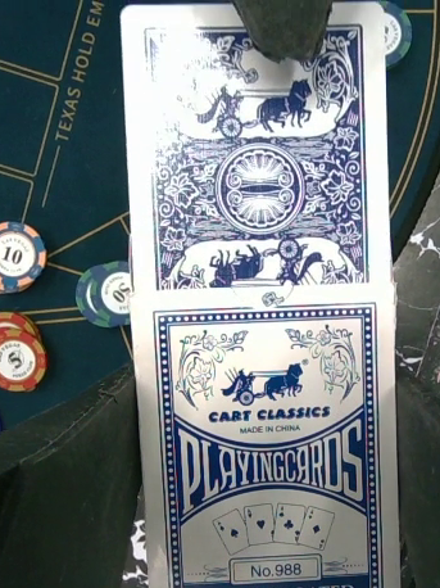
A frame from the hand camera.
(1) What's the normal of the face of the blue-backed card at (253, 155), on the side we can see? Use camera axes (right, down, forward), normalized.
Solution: (-0.07, 0.00, -1.00)
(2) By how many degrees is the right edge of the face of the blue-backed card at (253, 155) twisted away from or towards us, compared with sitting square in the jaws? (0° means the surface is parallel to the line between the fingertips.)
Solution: Away by 2 degrees.
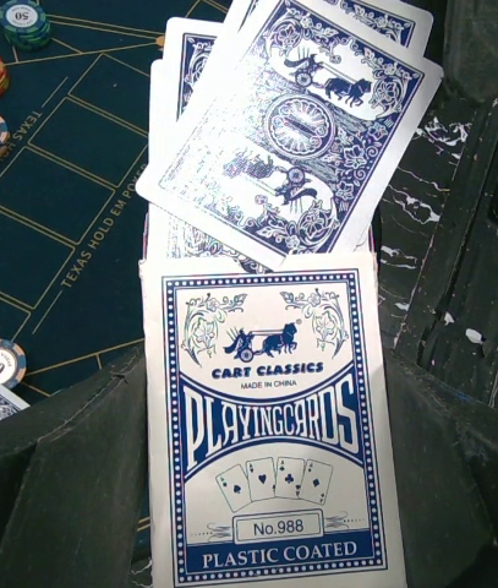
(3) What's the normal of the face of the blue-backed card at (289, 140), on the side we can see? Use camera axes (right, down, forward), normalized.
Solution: (0.06, -0.21, -0.98)
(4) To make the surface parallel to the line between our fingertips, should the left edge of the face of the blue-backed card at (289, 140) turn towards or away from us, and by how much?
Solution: Turn it away from us by 6 degrees.
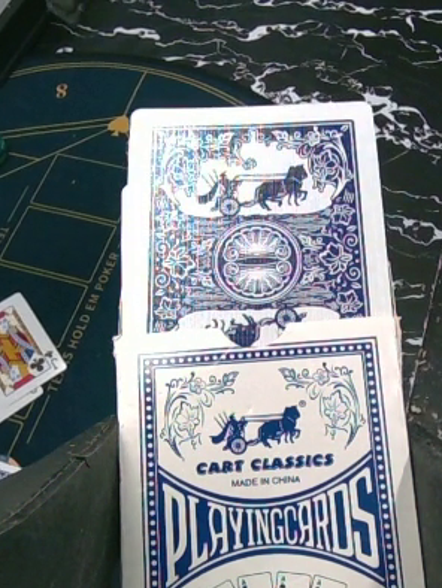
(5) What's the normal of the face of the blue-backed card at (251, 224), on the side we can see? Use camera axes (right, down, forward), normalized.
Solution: (-0.10, -0.38, -0.92)
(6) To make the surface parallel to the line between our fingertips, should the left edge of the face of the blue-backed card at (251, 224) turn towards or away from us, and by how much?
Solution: Turn it towards us by 2 degrees.
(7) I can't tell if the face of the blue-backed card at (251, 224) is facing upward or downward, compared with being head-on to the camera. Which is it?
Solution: Up.
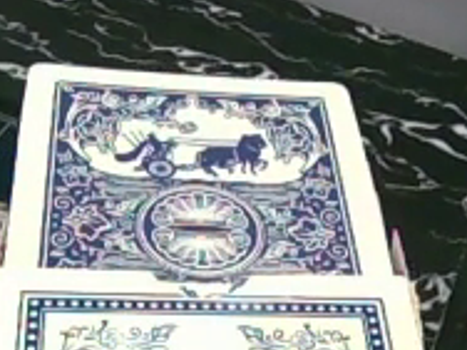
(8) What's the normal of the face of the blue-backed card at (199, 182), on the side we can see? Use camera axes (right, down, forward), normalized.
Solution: (0.08, -0.77, -0.63)
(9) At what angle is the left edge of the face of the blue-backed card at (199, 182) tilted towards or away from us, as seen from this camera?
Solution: Towards by 5 degrees.
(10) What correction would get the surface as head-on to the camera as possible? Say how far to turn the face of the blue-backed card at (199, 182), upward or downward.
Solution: Turn it down by 50 degrees.
